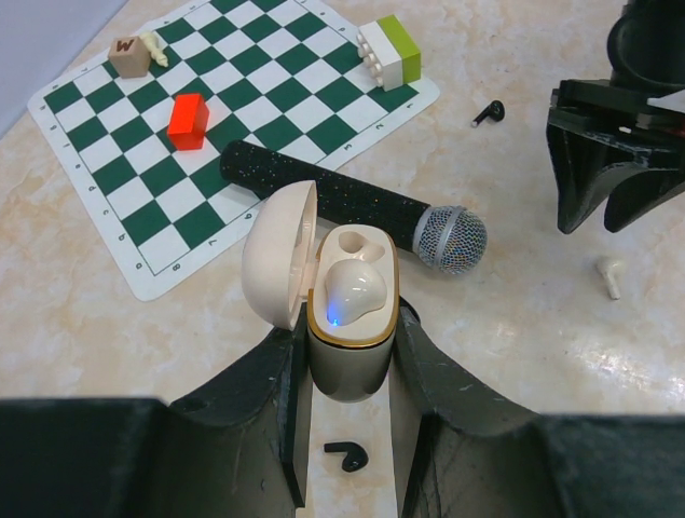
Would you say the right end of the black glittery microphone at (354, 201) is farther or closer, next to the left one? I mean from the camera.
closer

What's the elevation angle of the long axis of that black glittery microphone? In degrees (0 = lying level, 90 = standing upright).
3 degrees

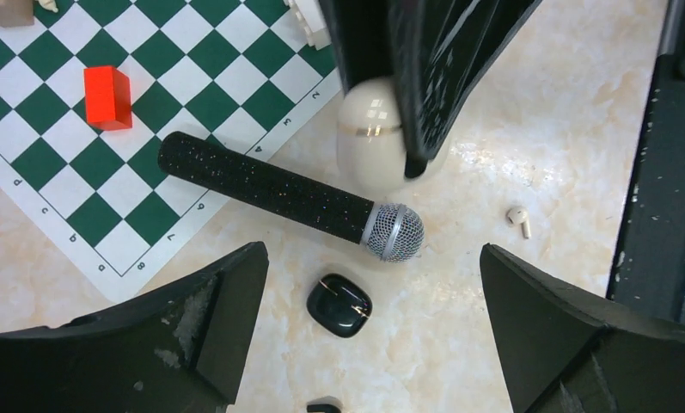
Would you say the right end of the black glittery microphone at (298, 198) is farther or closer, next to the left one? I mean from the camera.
closer

